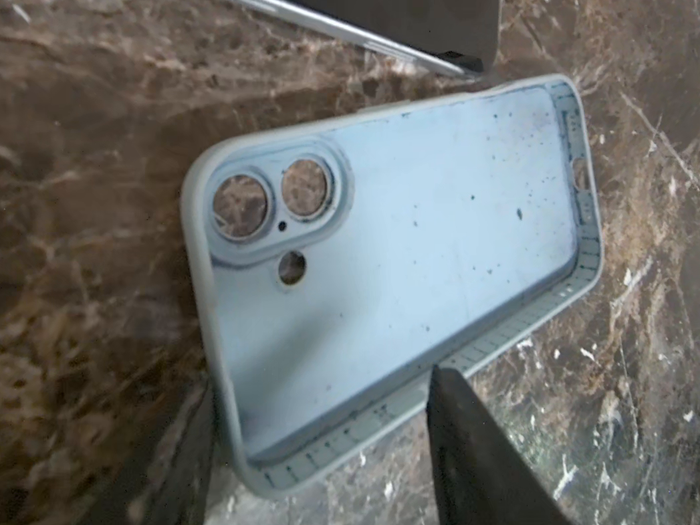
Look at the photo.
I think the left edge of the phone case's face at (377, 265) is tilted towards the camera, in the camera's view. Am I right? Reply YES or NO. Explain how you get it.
Normal (right, down, forward): x=0.57, y=0.13, z=-0.81
Result: YES
